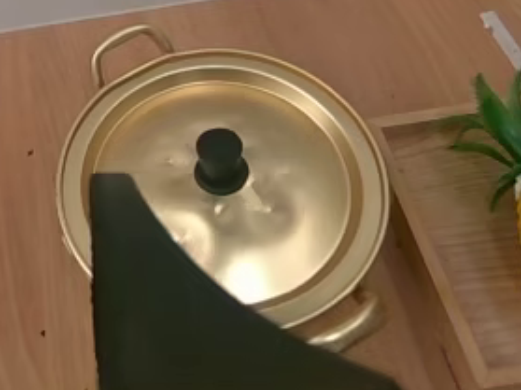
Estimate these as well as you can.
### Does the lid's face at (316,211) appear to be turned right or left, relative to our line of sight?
Right.

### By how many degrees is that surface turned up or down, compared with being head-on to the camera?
33° up.

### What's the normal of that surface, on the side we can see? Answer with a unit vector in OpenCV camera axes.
x=0.07, y=-0.56, z=-0.83

